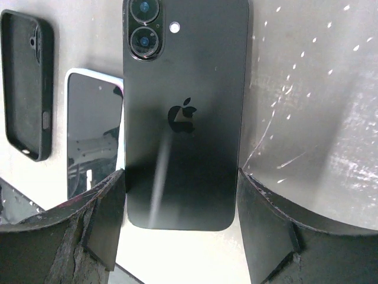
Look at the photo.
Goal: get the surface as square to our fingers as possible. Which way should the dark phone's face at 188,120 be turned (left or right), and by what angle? Turn it right by 4 degrees.
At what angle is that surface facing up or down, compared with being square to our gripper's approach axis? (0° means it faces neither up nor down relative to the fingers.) Up by 37 degrees.
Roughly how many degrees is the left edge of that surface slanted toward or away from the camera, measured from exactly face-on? Away by 2 degrees.
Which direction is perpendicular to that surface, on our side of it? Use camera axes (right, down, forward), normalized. x=-0.04, y=0.21, z=-0.98
